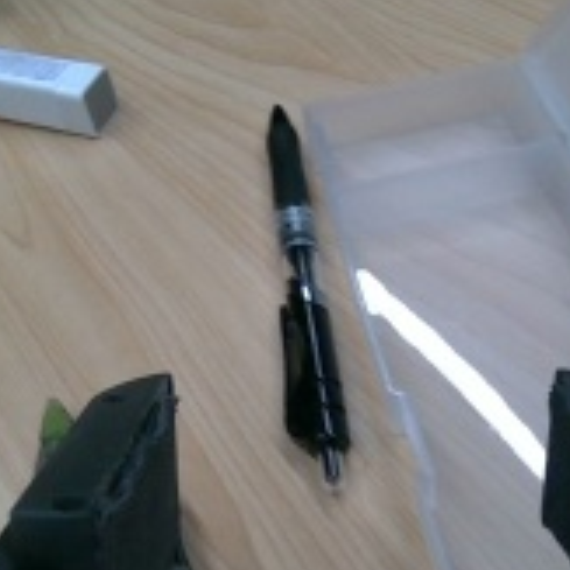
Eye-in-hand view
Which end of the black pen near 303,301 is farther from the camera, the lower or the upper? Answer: Upper.
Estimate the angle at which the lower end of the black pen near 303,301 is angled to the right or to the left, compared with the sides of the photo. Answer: 6° right.
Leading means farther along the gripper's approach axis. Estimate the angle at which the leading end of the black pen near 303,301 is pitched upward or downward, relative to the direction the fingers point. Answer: 38° up.
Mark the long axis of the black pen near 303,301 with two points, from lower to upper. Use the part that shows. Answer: 323,489 and 281,106
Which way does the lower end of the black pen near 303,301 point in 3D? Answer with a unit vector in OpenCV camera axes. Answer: x=0.07, y=0.76, z=-0.65
